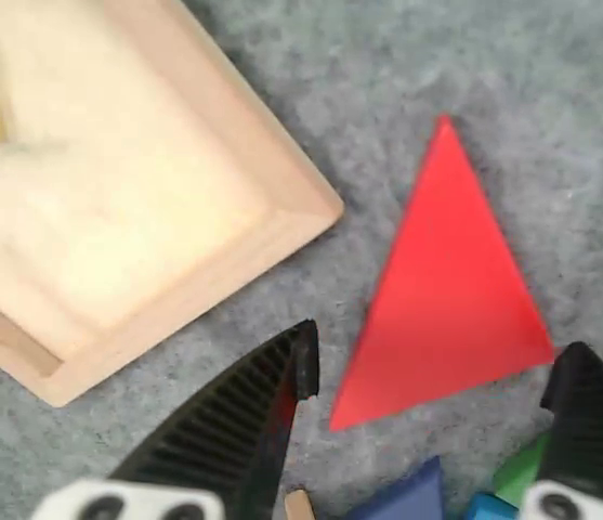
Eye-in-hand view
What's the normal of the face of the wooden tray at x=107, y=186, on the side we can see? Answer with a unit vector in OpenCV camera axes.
x=-0.23, y=0.51, z=-0.83
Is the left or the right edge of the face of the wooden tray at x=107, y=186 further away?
Left
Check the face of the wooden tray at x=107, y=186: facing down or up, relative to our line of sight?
Down
